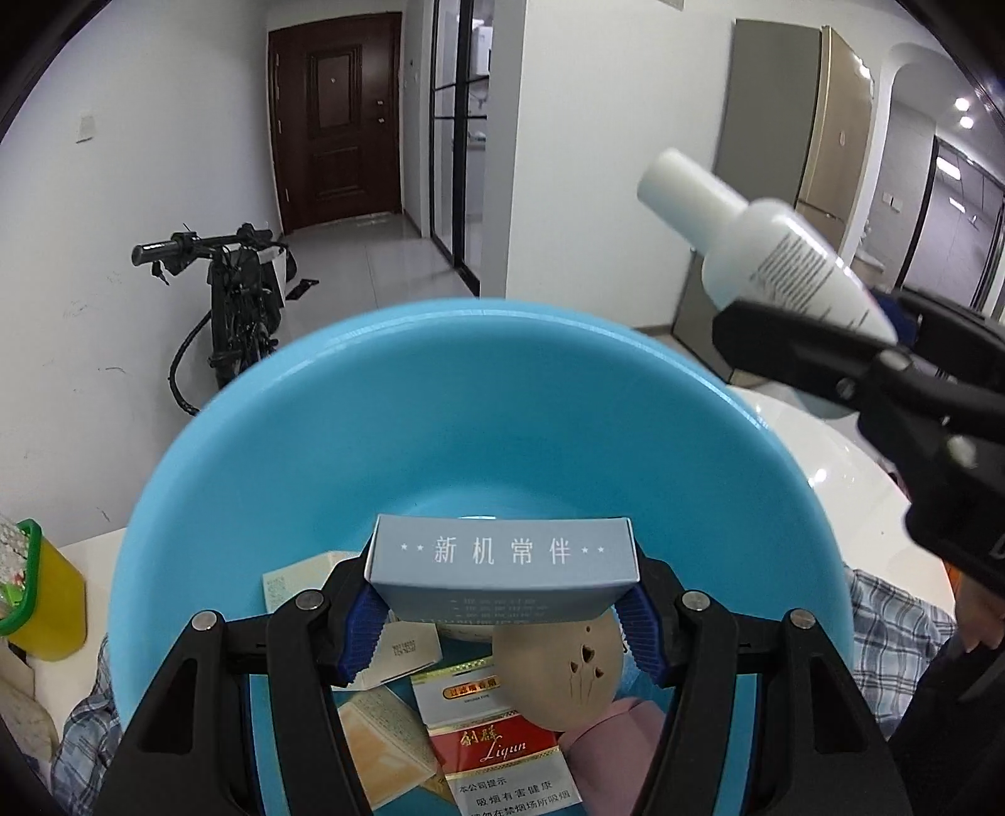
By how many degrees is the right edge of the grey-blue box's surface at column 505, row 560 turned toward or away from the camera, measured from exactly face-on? 2 degrees away.
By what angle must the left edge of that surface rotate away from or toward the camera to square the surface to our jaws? Turn it 1 degree away from the camera.
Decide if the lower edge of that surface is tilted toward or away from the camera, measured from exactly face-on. Toward.
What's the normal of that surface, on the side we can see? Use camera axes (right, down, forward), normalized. x=0.03, y=-0.67, z=-0.74
